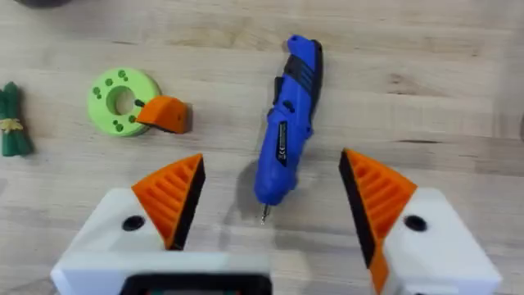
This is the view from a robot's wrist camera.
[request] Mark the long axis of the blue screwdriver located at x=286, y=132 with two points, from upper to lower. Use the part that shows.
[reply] x=311, y=38 and x=261, y=223
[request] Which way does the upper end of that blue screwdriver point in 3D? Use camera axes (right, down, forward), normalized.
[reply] x=0.27, y=-0.96, z=0.11
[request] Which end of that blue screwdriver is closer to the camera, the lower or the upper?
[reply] Lower.
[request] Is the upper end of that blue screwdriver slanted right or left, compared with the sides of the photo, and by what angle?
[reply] Right by 15 degrees.
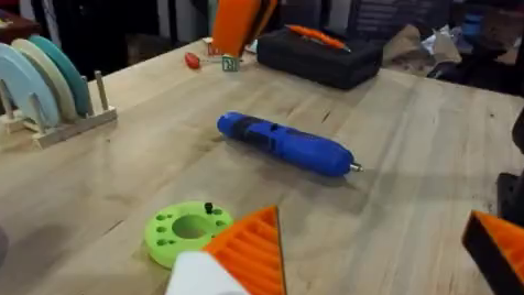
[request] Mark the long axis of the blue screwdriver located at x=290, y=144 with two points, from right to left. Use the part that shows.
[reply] x=361, y=169 and x=218, y=119
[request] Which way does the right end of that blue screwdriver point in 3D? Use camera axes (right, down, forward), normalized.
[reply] x=0.81, y=0.30, z=-0.50
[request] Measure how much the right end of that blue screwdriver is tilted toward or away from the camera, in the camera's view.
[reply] Toward by 28 degrees.
